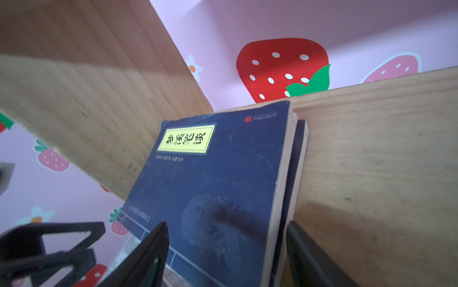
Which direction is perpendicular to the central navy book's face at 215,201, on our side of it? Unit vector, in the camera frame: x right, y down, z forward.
[-0.55, -0.46, -0.70]
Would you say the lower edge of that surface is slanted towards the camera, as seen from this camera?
Yep.
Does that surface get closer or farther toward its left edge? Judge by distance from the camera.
Farther.
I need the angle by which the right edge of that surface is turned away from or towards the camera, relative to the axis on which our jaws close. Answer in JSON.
{"direction": "towards", "degrees": 34}
